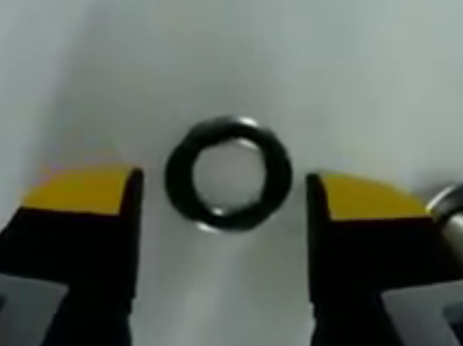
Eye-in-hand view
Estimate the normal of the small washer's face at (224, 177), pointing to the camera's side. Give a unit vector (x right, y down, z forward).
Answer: (0.03, 0.23, -0.97)
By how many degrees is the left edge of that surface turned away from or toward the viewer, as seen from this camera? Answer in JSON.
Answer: {"direction": "toward", "degrees": 1}
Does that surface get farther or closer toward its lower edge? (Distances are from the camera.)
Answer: farther
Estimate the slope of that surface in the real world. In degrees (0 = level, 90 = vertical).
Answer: 0 degrees
